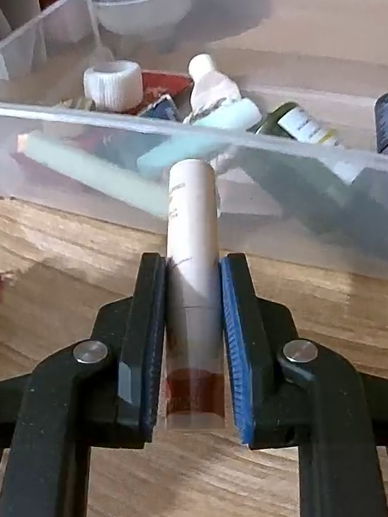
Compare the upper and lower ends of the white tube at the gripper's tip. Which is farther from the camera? the upper end
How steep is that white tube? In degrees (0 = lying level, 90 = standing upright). 5°
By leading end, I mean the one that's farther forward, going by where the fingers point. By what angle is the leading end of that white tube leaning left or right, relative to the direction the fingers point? 1° left
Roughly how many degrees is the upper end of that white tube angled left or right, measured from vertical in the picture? 1° left
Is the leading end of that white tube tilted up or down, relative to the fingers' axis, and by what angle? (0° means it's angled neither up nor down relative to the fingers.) 32° up
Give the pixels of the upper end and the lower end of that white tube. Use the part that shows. [189, 159] and [196, 428]
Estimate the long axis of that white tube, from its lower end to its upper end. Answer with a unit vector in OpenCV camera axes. x=-0.03, y=-0.86, z=0.51
